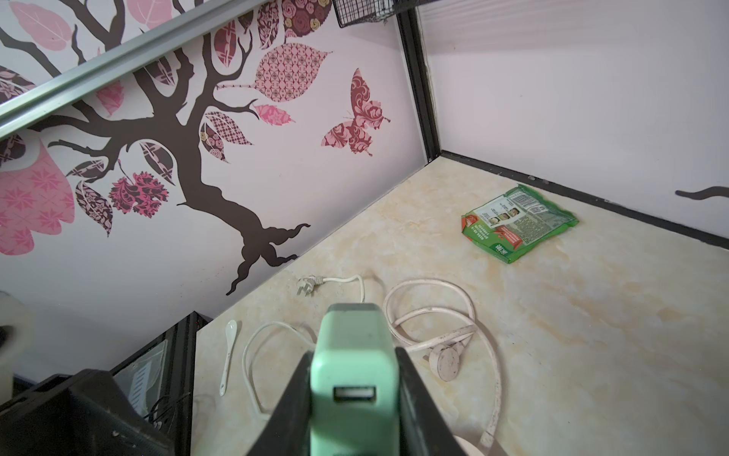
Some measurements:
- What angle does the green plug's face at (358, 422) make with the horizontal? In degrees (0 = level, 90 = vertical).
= 54 degrees.
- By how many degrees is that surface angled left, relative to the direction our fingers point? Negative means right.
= 0
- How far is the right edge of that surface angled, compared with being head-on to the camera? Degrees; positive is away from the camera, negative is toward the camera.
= 2
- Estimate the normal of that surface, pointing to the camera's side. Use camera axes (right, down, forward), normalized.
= x=0.05, y=0.01, z=-1.00
